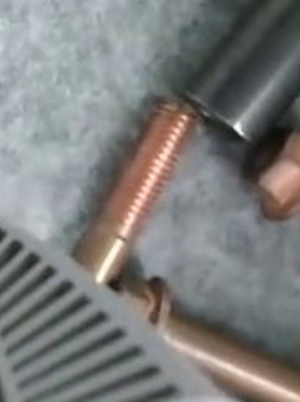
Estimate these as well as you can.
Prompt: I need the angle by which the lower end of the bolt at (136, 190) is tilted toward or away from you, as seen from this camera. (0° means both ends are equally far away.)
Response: toward by 4°

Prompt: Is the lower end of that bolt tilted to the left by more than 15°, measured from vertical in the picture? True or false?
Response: true

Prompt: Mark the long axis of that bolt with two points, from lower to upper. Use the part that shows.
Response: (90, 276) and (183, 104)

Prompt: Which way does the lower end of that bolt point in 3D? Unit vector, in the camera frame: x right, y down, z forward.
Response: [-0.48, 0.88, -0.06]

